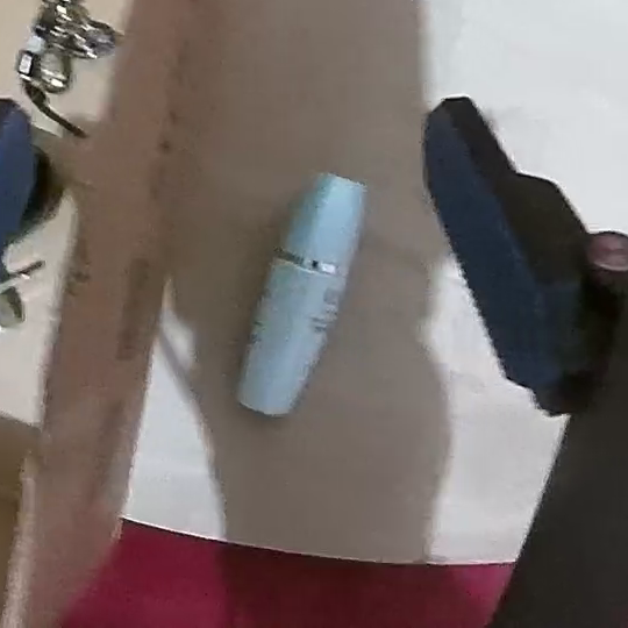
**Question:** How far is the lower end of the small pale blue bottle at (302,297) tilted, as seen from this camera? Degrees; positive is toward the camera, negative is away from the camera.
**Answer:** -5

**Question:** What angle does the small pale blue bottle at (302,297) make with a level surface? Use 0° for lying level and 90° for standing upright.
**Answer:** 5 degrees

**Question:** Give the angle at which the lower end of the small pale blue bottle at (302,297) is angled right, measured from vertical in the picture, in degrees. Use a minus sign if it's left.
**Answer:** -17

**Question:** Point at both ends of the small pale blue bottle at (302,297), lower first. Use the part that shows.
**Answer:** (263,415) and (338,176)

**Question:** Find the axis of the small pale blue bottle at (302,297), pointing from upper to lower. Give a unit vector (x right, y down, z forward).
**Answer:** x=-0.27, y=0.96, z=0.10

